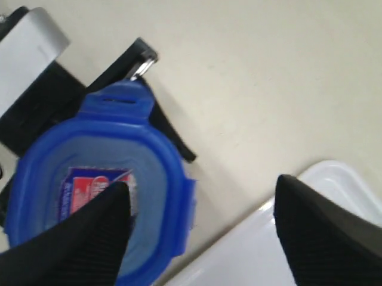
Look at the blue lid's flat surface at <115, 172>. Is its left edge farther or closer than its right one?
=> farther
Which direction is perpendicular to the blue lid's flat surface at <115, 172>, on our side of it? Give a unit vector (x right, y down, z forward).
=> (-0.08, 0.05, -1.00)
